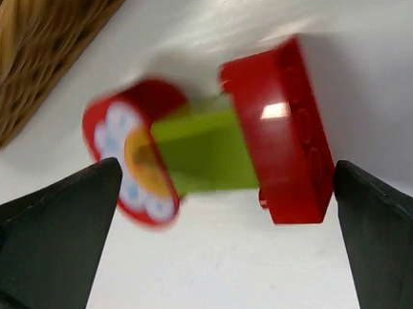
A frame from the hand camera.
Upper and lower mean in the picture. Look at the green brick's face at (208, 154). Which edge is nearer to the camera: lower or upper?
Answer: upper
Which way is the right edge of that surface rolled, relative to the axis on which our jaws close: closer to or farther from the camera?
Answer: closer
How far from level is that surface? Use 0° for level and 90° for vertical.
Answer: 1°
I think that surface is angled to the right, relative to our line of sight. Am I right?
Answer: nope
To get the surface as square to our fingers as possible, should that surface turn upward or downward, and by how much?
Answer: turn it down by 28°
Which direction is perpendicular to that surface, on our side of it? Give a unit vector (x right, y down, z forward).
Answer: (-0.46, 0.43, -0.78)
